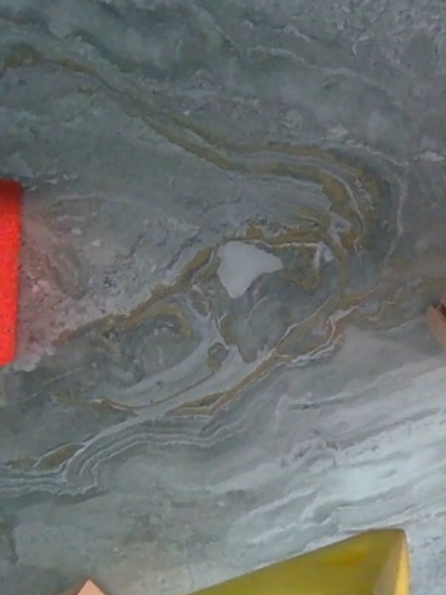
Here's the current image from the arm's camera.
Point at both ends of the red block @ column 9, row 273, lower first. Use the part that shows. column 7, row 364 and column 10, row 180
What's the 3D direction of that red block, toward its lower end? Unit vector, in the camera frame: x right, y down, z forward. x=-0.09, y=0.98, z=0.17
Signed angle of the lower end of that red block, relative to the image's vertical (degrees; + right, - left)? -1
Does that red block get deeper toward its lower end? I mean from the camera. Yes.
